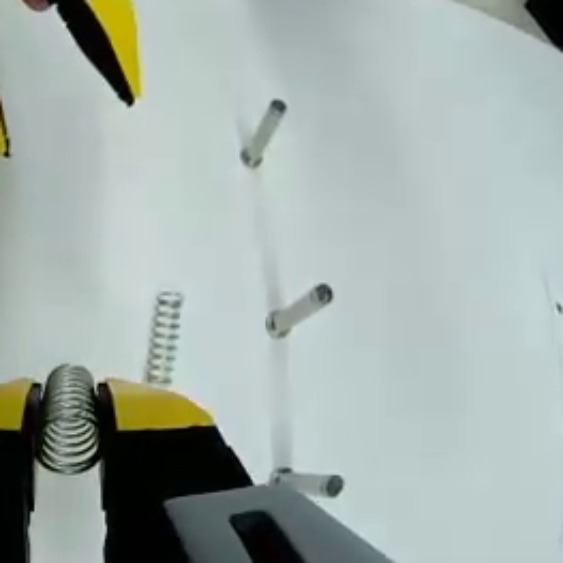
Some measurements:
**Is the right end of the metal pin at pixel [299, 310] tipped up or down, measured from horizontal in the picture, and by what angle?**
33 degrees up

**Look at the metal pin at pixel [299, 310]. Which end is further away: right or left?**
the left end

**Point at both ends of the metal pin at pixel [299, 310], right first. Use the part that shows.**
[331, 289] and [267, 330]

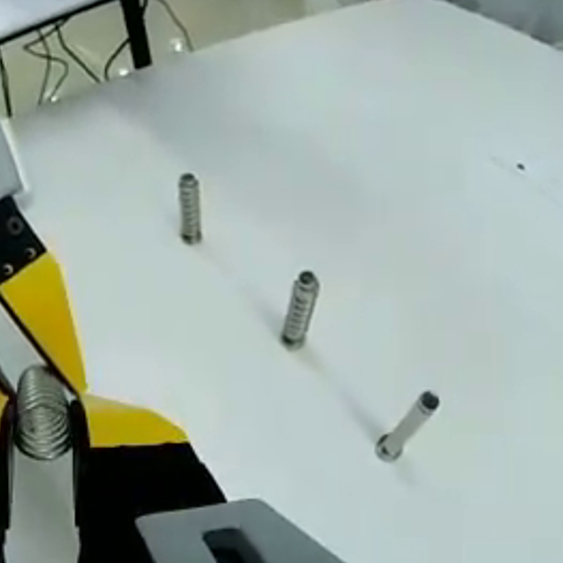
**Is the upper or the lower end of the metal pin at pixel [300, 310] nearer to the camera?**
the upper end

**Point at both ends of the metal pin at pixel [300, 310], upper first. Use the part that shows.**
[310, 271] and [289, 348]

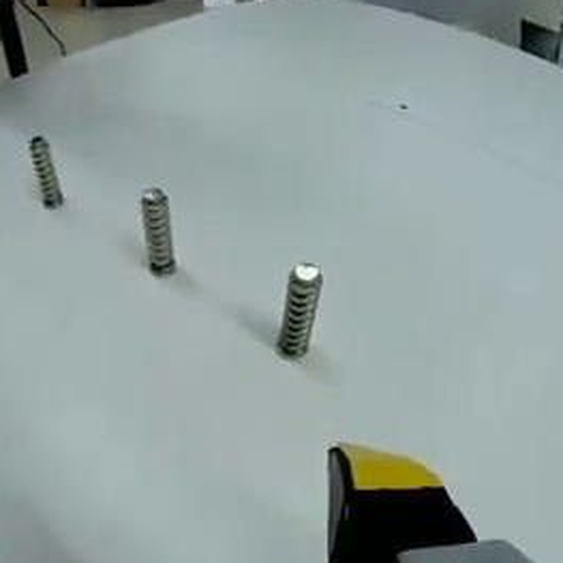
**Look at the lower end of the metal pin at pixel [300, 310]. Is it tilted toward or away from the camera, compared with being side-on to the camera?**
away from the camera

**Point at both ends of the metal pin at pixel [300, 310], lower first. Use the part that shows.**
[289, 357] and [309, 264]

